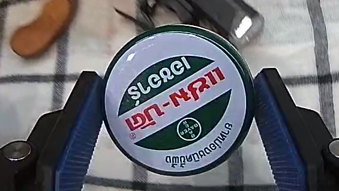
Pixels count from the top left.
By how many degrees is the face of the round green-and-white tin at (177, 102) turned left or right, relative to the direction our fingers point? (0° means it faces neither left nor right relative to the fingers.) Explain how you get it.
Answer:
Normal (right, down, forward): (-0.16, 0.10, -0.98)
Fingers: (0.02, -0.53, 0.85)
Result: 9° left
